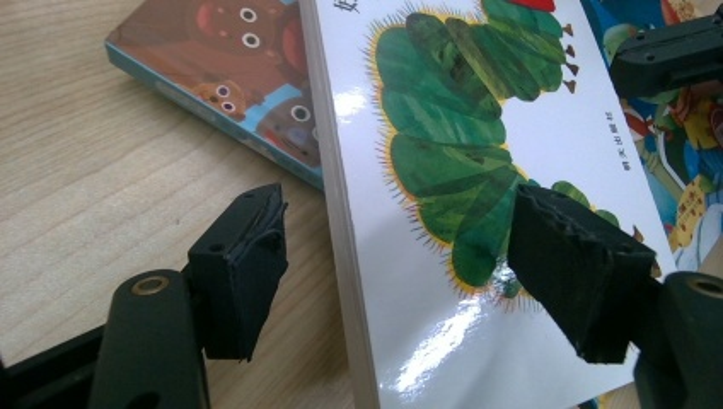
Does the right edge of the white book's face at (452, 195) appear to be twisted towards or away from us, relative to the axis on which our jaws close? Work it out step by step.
Normal (right, down, forward): (0.38, -0.25, -0.89)
Line between the fingertips: (1.00, 0.00, 0.00)
Result: Away from us
